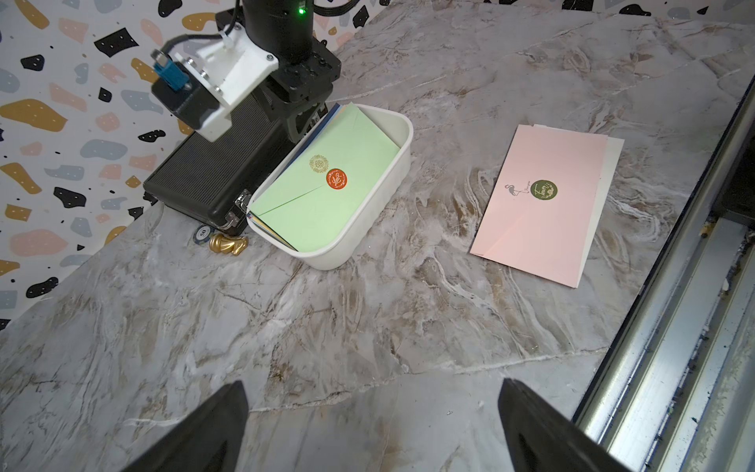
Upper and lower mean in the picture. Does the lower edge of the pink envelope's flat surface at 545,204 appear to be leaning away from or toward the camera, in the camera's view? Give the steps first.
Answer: Normal (right, down, forward): x=-0.19, y=-0.52, z=-0.83
Result: toward
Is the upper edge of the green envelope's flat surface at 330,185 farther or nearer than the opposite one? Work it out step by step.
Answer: Normal (right, down, forward): x=0.32, y=-0.24, z=-0.92
Result: farther
